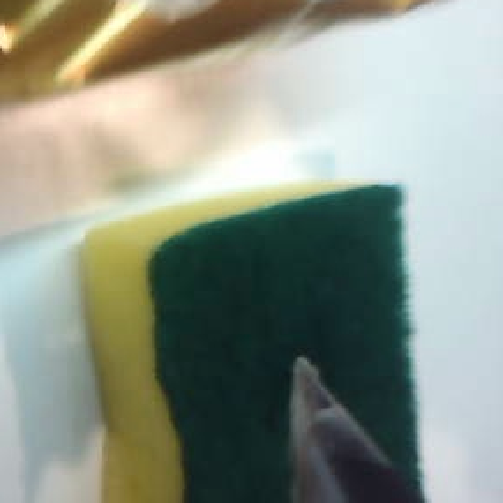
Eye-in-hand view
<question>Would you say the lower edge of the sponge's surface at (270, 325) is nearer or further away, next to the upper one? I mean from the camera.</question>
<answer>Further away</answer>
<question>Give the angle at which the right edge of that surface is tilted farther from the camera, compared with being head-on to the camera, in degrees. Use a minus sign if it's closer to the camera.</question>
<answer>43</answer>
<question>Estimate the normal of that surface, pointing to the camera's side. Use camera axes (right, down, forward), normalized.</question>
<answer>x=0.66, y=0.15, z=-0.74</answer>
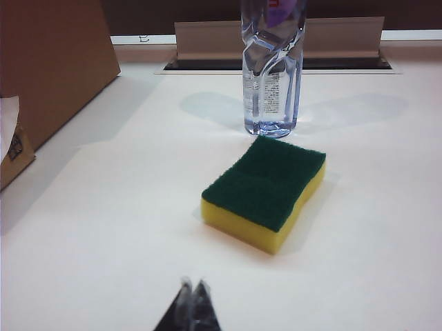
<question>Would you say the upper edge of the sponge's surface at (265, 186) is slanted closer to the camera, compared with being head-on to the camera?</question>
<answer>Nope</answer>
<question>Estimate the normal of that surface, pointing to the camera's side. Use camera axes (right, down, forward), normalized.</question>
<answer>x=-0.06, y=-0.76, z=-0.64</answer>
